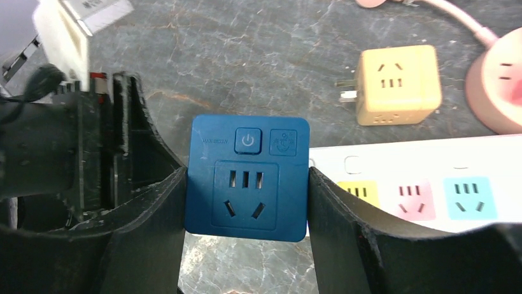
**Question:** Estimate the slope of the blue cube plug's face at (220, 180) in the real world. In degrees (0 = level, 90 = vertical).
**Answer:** 8°.

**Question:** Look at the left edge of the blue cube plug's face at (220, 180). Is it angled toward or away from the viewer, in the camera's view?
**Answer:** Away.

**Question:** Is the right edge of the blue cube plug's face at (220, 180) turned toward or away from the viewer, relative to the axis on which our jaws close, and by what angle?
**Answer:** Toward by 7°.

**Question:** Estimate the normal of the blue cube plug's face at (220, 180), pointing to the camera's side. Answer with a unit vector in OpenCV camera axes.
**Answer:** (-0.09, -0.11, -0.99)

